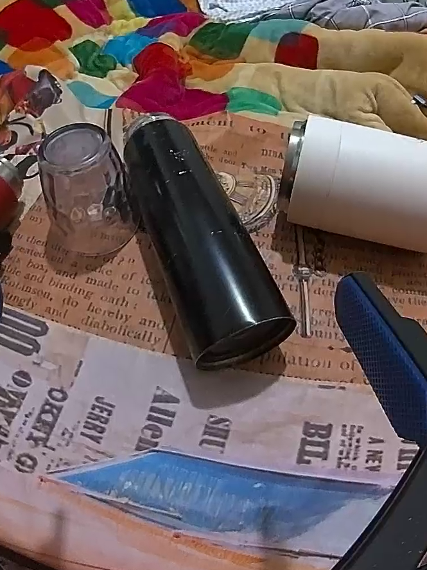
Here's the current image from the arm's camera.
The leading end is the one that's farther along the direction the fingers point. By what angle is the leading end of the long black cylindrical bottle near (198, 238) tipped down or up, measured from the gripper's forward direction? 26 degrees up.
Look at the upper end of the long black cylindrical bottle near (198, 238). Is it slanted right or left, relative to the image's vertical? Left.
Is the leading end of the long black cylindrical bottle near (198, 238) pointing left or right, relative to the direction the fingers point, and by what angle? 18 degrees left.
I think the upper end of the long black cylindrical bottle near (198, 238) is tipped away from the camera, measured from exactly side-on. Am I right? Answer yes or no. Yes.
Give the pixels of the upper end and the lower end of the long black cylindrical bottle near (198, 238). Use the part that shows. (143, 116) and (252, 358)
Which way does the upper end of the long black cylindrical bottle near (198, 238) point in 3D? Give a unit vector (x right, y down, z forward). x=-0.36, y=-0.81, z=0.47
